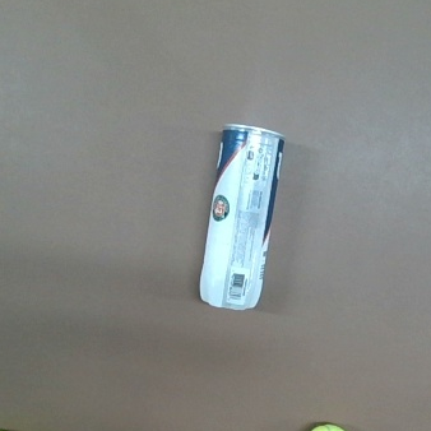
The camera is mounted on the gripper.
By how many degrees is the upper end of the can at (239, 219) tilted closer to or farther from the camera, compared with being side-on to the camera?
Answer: closer by 4 deg
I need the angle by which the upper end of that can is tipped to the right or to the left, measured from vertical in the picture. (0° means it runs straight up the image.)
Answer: right by 7 deg
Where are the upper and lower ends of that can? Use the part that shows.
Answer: (251, 126) and (228, 308)
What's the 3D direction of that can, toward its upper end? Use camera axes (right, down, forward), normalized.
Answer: [0.13, -0.99, -0.07]
